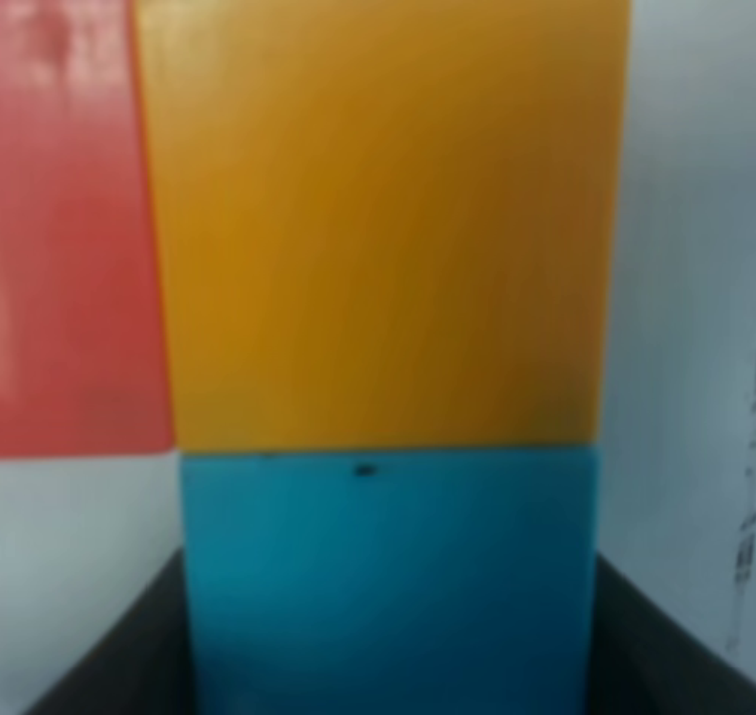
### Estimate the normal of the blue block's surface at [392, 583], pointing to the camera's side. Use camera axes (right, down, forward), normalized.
x=0.04, y=0.29, z=-0.96

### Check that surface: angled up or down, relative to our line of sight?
down

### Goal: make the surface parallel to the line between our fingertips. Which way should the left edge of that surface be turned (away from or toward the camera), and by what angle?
turn it toward the camera by 2°

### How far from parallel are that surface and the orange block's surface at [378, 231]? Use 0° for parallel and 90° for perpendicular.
2°

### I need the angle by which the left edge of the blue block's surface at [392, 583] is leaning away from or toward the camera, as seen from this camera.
toward by 4°

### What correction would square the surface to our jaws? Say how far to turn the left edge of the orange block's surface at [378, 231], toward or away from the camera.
turn it toward the camera by 1°

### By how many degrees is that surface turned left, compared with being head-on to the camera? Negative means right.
-4

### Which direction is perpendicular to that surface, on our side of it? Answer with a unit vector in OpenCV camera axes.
x=0.06, y=0.27, z=-0.96

